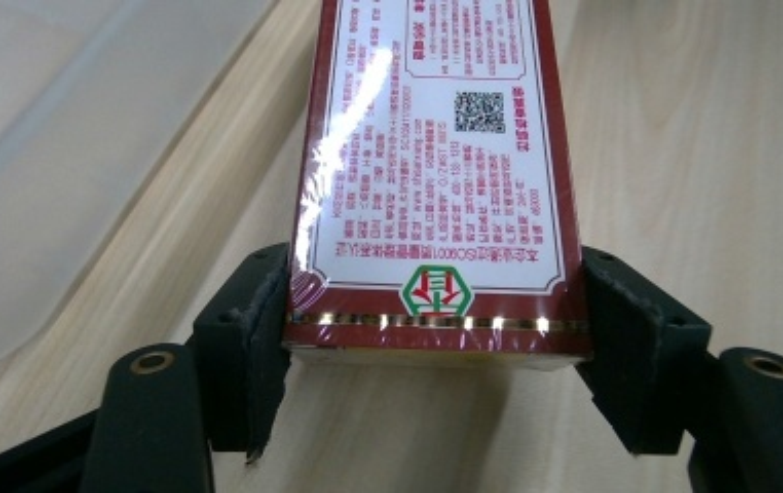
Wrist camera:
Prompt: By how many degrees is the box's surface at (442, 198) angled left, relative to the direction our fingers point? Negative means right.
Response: 1

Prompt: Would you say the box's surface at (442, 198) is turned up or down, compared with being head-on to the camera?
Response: up

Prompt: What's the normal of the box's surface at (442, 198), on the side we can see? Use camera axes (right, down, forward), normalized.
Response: x=-0.01, y=-0.34, z=-0.94

